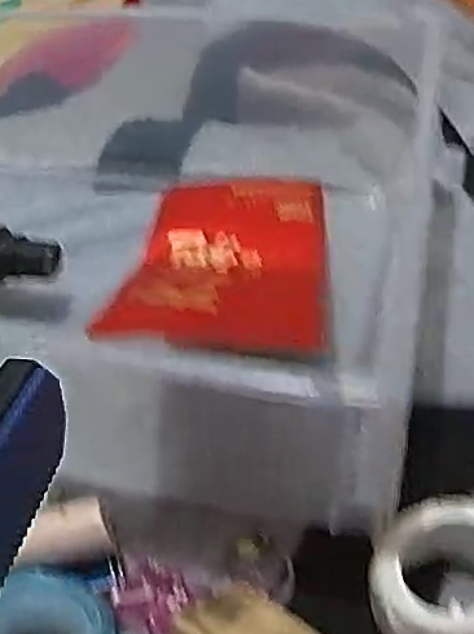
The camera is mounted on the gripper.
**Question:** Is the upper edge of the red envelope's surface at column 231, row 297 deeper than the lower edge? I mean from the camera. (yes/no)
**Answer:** Yes.

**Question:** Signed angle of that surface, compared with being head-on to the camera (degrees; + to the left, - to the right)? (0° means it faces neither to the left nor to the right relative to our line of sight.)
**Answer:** 3

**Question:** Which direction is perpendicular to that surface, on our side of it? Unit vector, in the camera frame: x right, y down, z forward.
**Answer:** x=-0.02, y=-0.93, z=-0.38

